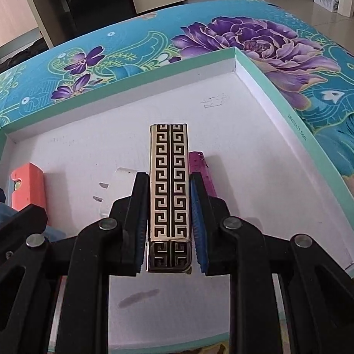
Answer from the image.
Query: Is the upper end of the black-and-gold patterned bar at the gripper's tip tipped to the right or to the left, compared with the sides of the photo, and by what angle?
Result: 1 degree right.
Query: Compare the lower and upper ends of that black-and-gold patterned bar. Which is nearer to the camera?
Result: Lower.
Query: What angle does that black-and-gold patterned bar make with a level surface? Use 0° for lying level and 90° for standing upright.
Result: 3 degrees.
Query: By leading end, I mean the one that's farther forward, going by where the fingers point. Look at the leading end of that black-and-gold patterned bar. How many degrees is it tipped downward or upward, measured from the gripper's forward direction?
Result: 38 degrees up.
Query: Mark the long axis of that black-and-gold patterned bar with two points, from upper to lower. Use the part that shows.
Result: [171, 123] and [168, 271]
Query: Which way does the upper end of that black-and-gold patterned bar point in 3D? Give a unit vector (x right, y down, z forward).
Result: [0.01, -0.92, 0.39]
